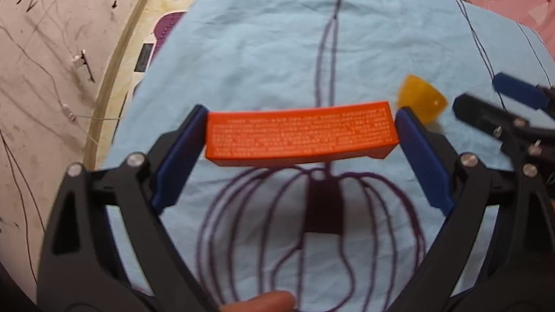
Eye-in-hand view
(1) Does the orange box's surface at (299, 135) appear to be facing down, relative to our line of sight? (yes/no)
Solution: No
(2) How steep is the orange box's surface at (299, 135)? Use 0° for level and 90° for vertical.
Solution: 8 degrees
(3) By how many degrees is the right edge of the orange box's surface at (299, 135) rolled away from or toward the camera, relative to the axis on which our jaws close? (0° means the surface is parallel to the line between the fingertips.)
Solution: 1 degree away from the camera
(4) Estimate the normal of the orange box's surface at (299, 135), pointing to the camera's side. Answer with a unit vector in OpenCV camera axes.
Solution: x=-0.06, y=-0.21, z=-0.98
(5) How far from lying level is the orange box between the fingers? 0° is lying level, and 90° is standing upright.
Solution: 7 degrees
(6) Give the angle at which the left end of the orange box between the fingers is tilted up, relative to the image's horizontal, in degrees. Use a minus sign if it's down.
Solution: -6
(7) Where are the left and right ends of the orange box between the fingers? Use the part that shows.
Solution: (205, 142) and (396, 123)
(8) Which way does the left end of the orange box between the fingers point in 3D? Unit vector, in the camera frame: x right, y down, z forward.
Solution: x=-1.00, y=0.08, z=0.04
